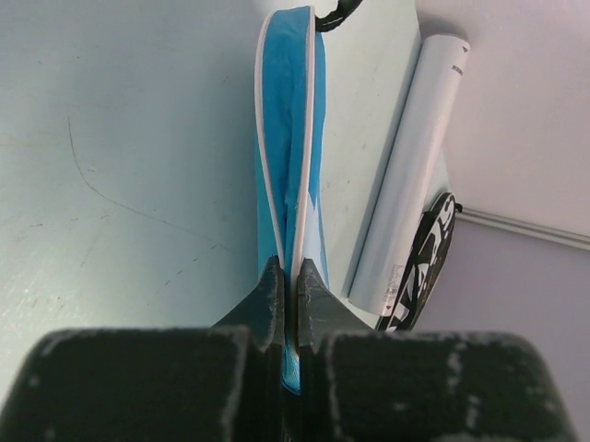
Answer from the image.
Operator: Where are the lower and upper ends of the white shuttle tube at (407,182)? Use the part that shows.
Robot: (369,312) and (449,35)
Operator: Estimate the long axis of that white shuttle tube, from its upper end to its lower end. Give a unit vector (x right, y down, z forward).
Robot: (-0.26, 0.96, 0.07)
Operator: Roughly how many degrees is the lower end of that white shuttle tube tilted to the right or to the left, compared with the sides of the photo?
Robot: 16° left.
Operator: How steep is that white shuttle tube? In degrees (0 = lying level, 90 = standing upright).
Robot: 1°.
